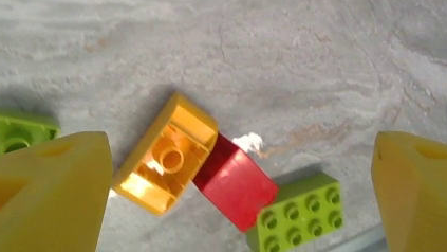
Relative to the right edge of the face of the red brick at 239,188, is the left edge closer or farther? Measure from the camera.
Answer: closer
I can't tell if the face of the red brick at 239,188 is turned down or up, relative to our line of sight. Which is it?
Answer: down
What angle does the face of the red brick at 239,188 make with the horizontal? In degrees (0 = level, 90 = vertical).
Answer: 3°
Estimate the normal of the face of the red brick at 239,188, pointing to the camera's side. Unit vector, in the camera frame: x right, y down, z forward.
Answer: (0.35, 0.28, -0.89)
